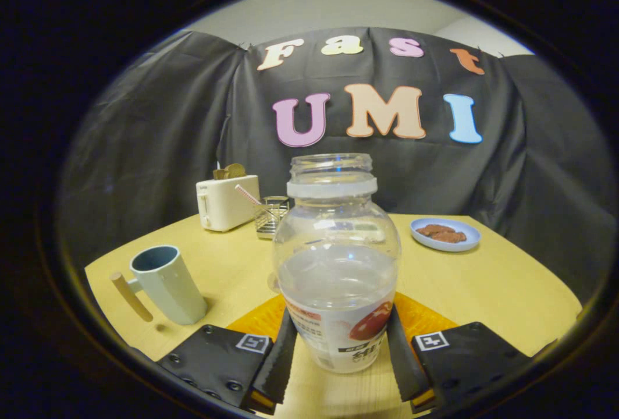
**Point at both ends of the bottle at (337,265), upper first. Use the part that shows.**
(330,154) and (347,372)

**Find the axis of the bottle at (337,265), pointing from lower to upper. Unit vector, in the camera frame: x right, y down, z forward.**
(-0.06, -1.00, 0.02)

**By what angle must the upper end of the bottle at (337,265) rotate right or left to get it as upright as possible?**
Turn it 3° right.

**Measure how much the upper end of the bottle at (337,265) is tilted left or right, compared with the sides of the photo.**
5° left.

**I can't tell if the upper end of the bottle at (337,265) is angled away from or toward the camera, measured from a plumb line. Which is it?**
Away from the camera.

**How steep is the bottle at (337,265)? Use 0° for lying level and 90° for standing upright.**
72°.

